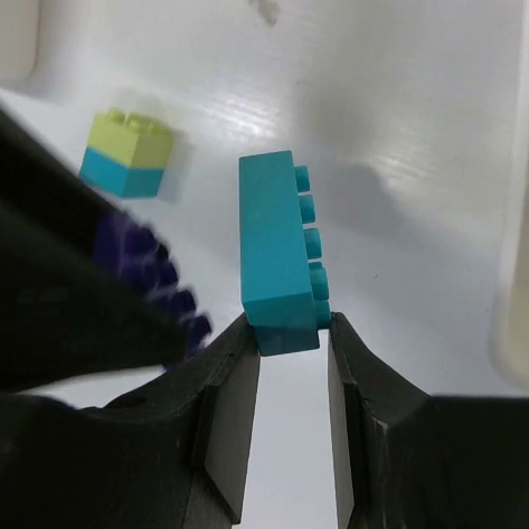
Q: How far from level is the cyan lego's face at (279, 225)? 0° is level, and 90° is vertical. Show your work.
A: Normal (right, down, forward): [-0.17, -0.63, -0.75]
Up: [-0.42, 0.18, -0.89]
Result: 51°
